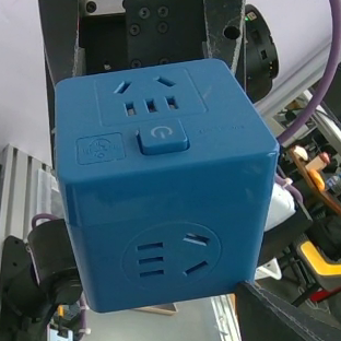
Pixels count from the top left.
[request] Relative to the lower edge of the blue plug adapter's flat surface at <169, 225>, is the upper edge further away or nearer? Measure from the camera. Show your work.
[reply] Normal (right, down, forward): (0.17, 0.59, -0.79)
Result: Nearer.
